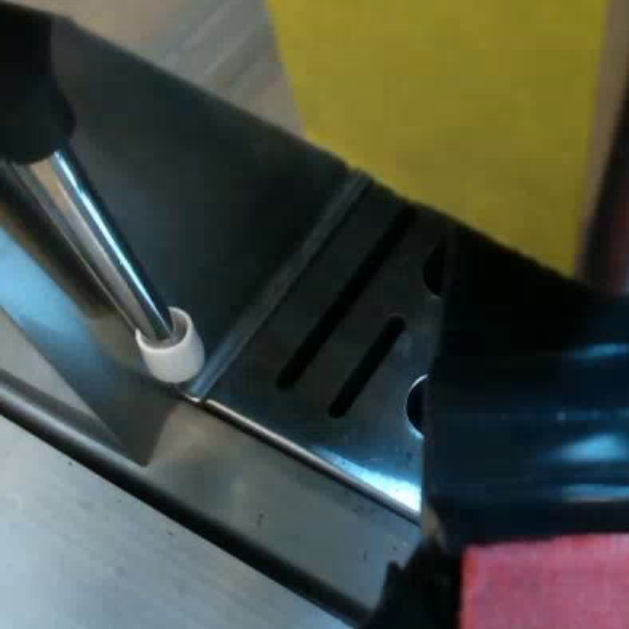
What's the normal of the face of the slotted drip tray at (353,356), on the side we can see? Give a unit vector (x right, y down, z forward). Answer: x=-0.12, y=-0.49, z=-0.86
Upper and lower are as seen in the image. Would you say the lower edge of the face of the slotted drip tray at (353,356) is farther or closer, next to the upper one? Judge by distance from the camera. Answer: closer
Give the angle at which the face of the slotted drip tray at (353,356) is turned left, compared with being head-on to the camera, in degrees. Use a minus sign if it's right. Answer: 6
